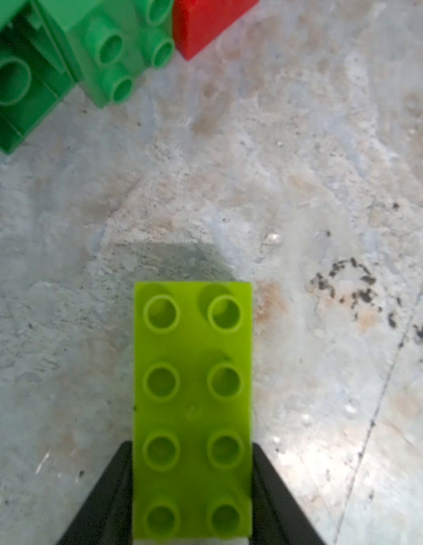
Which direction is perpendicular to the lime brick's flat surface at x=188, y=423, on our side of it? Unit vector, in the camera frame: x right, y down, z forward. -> (0.09, -0.02, -1.00)
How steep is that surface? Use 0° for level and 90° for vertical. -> 0°.
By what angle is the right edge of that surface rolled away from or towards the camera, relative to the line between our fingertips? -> 1° away.
